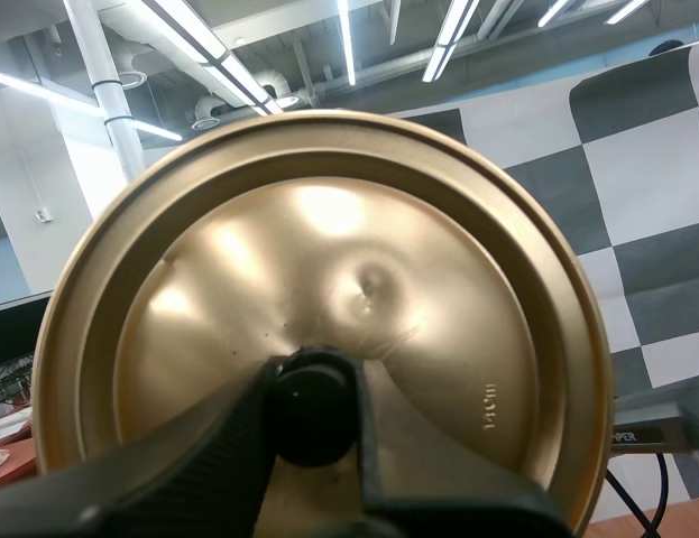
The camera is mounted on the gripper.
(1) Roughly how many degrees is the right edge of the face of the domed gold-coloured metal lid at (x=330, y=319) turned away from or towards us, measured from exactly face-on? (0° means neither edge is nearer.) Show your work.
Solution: Normal (right, down, forward): x=-0.04, y=-0.08, z=-1.00
Result: towards by 5 degrees
